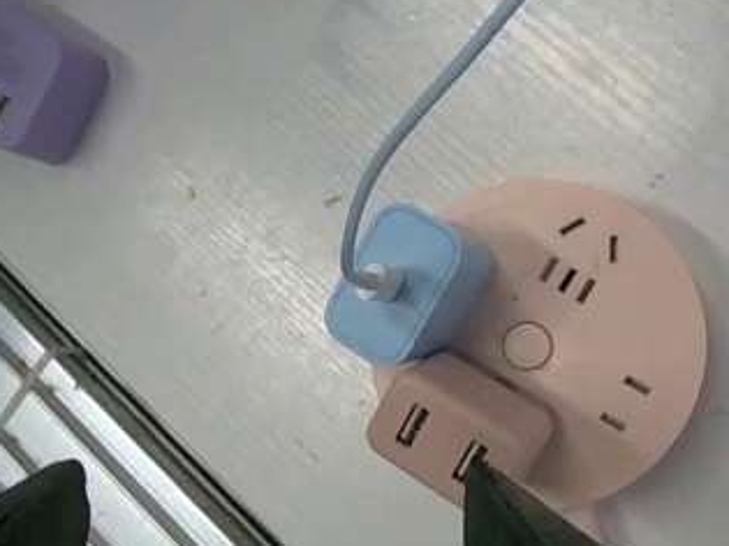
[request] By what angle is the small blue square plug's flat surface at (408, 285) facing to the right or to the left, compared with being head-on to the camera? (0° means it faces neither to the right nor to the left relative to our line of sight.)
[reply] 16° left
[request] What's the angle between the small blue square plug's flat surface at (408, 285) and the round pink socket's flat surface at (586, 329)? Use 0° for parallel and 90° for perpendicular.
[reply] 0°
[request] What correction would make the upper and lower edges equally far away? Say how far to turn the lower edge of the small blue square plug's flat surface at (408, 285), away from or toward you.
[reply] turn it 4° away from me
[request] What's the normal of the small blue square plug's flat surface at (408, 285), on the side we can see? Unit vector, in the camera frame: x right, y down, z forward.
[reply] (-0.33, -0.07, -0.94)
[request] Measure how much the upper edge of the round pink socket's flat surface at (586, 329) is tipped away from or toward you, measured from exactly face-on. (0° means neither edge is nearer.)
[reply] 1° away
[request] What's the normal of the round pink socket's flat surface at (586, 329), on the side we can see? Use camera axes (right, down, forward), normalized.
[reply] (-0.33, -0.08, -0.94)
